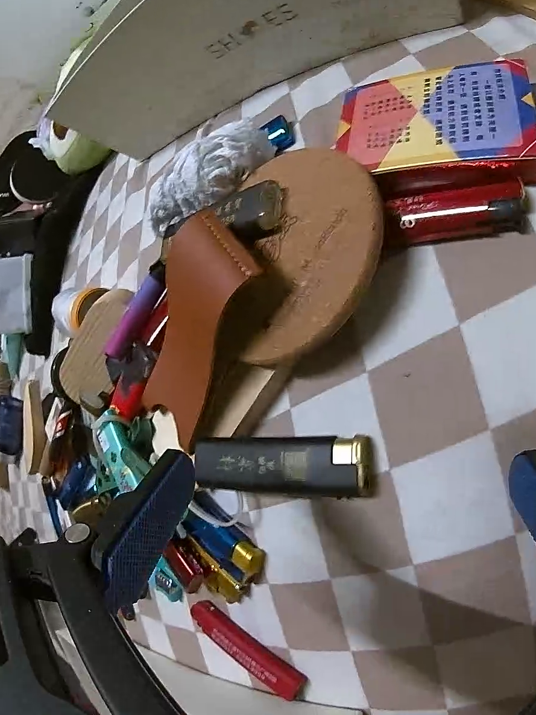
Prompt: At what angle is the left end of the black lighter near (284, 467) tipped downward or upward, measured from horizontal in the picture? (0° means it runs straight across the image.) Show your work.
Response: Ends: left (194, 462); right (375, 468)
Result: 2° up

